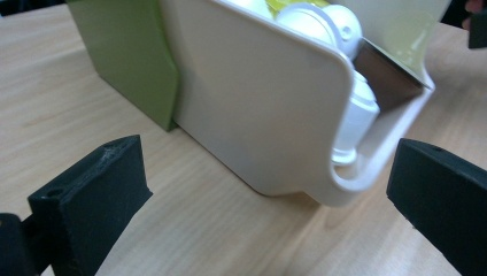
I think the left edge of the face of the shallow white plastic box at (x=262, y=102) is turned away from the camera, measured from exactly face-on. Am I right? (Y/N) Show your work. Normal (right, down, forward): (-0.68, 0.54, -0.49)
Result: Y
